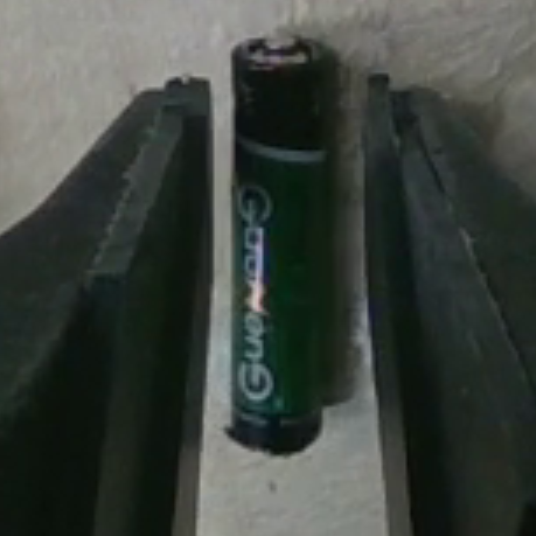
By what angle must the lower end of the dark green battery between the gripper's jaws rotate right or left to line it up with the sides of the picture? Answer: 0 degrees.
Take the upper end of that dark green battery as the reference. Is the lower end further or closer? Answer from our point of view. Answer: Further.
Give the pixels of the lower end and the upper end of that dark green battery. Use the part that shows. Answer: x=280, y=453 and x=278, y=36
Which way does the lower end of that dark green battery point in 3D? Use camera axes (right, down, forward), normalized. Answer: x=0.01, y=0.92, z=0.39
